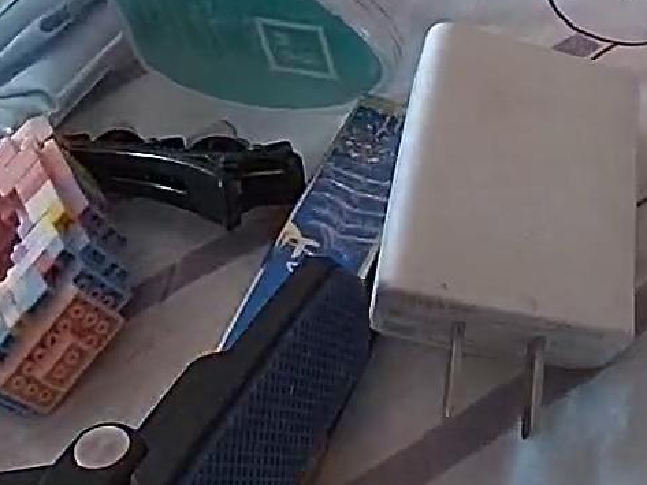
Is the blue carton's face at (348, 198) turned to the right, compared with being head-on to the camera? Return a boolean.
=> False
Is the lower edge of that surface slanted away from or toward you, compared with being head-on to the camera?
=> Toward.
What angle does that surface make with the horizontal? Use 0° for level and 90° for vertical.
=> 3 degrees.
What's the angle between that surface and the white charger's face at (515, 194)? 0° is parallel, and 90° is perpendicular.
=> 26 degrees.
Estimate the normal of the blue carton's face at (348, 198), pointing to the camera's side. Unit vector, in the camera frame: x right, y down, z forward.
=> x=-0.33, y=-0.53, z=-0.78
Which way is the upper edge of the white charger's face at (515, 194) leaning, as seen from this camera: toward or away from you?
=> Away.
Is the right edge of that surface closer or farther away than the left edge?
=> Farther away.
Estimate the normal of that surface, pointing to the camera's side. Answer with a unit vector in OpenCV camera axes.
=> x=0.08, y=-0.39, z=-0.92
